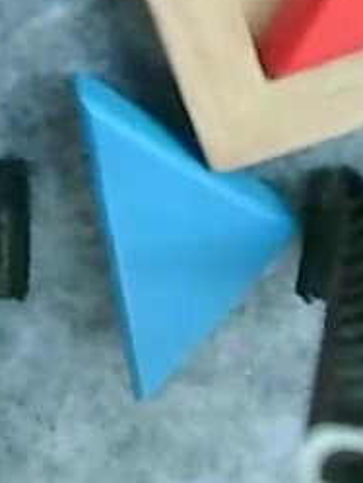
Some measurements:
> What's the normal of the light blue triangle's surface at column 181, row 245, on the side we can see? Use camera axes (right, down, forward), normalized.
x=0.14, y=0.60, z=-0.79
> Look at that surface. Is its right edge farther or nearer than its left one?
Farther.
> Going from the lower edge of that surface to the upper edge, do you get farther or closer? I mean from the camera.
Closer.
